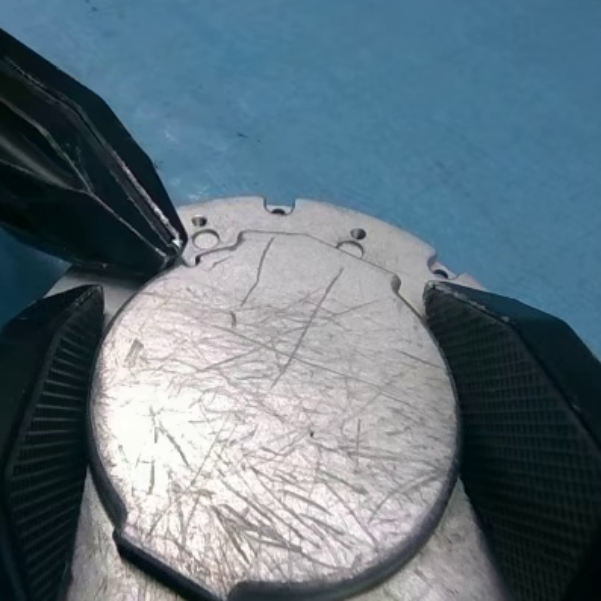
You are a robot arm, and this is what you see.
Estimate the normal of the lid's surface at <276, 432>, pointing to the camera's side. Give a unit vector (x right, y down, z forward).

(0.11, -0.65, -0.75)

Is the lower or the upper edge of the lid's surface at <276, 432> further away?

upper

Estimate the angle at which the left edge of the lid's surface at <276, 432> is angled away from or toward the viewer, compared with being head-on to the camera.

toward by 6 degrees

